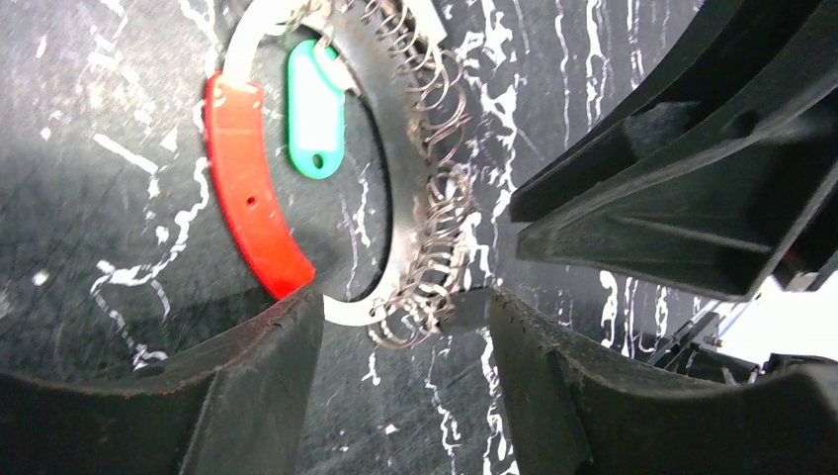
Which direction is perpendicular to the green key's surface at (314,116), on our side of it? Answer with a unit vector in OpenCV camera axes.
x=0.68, y=0.08, z=-0.73
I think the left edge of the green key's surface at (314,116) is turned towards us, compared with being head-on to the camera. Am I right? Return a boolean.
True
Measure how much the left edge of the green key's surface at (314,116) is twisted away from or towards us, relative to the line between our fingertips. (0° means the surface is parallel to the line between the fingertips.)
Towards by 42°
